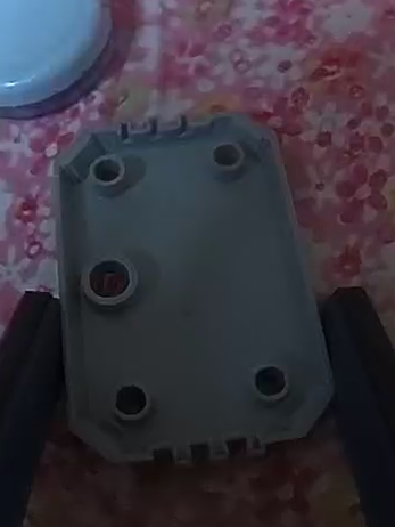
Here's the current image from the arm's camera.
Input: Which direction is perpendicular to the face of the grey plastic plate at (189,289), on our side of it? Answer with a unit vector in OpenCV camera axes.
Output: [-0.07, -0.37, -0.93]
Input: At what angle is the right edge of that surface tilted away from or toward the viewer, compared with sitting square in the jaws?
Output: 4 deg toward.
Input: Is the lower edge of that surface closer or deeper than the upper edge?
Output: Closer.
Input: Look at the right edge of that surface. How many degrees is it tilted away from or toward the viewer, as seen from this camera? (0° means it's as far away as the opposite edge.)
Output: 5 deg toward.
